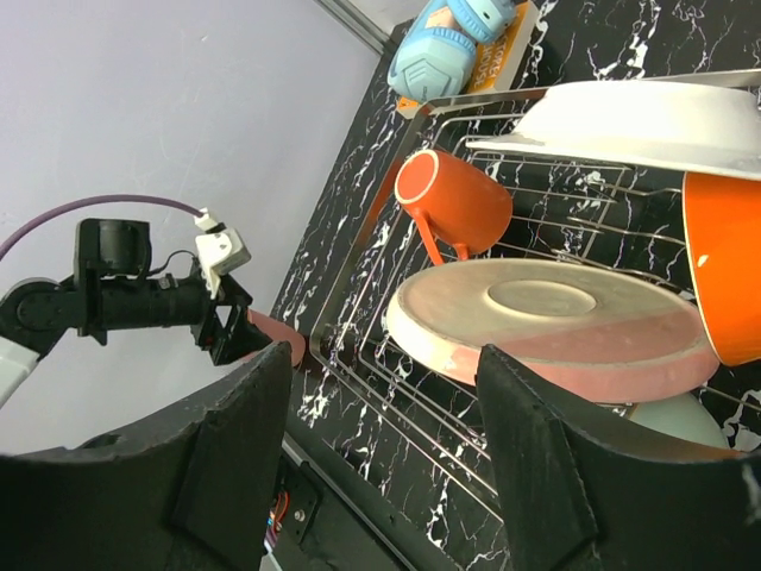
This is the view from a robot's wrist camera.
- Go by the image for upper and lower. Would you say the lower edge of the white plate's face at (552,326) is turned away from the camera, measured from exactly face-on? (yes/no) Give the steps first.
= Normal (right, down, forward): [-0.01, -0.94, -0.33]
Result: no
